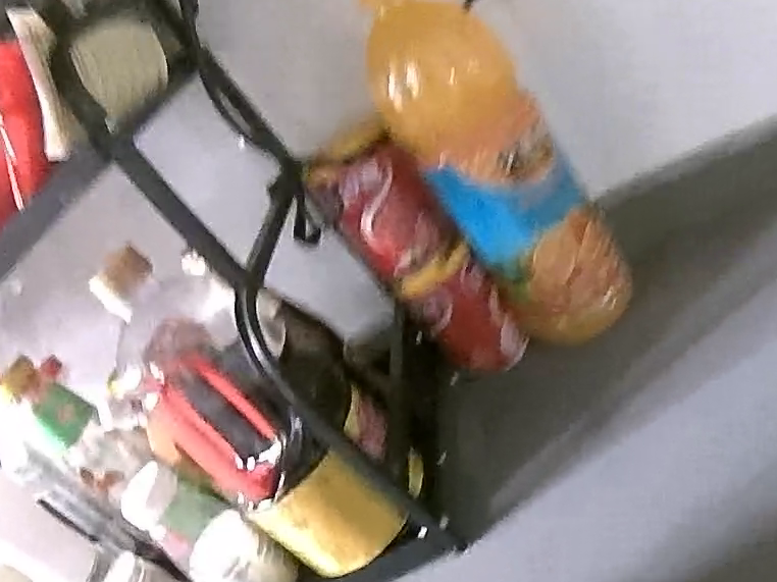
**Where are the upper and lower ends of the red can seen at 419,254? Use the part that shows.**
335,139 and 506,370

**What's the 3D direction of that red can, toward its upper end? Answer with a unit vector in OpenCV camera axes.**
x=-0.60, y=-0.75, z=-0.29

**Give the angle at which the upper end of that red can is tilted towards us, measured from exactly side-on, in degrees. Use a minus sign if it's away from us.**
17

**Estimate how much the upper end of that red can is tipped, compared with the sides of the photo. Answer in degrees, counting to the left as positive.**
36

